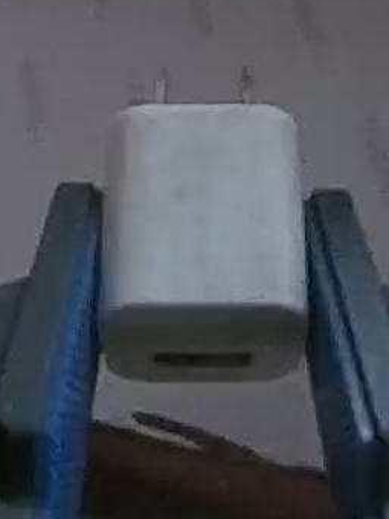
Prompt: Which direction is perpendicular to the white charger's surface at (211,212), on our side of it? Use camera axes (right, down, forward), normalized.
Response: x=-0.04, y=-0.47, z=-0.88

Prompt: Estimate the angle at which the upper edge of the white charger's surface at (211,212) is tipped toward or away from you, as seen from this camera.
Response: Away by 31 degrees.

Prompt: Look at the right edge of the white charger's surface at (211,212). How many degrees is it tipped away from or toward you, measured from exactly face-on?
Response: Toward by 2 degrees.

